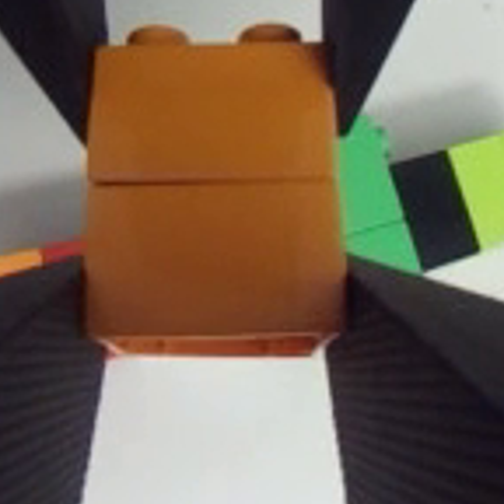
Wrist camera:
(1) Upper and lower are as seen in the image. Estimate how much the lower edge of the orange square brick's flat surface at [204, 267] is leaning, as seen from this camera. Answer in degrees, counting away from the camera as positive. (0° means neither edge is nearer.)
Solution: -7
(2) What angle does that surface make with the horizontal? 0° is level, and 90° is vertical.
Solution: 10 degrees
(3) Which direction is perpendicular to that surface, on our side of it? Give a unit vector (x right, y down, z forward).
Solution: (0.02, -0.14, -0.99)
